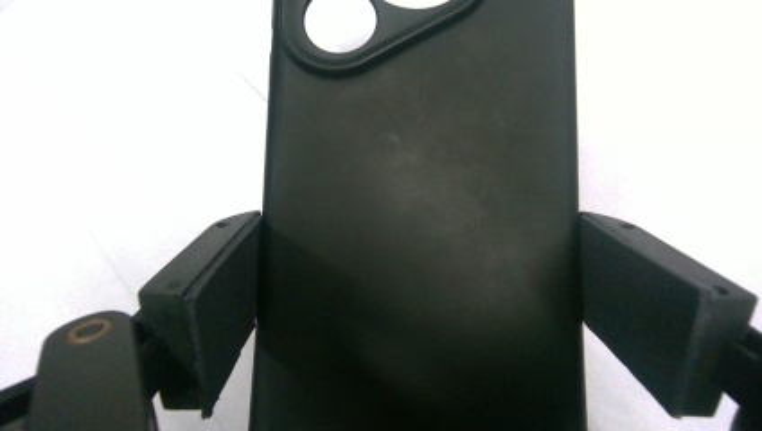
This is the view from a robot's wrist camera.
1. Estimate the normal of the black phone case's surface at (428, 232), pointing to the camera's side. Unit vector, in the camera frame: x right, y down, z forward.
x=0.05, y=-0.03, z=-1.00
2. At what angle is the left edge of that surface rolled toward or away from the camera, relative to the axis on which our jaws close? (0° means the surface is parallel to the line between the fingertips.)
toward the camera by 2 degrees
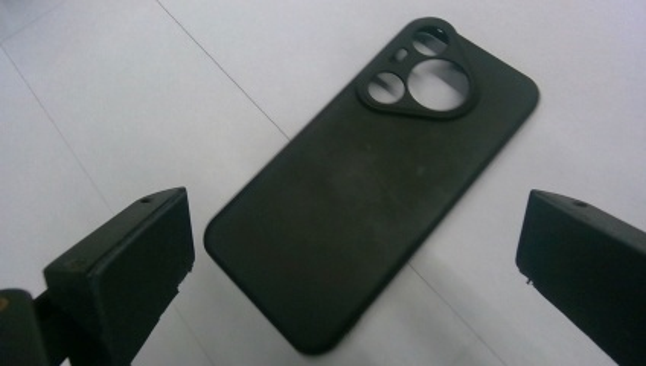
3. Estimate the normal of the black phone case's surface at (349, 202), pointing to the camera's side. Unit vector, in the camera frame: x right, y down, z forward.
x=-0.07, y=-0.30, z=-0.95
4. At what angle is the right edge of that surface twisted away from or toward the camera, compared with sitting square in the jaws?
toward the camera by 4 degrees
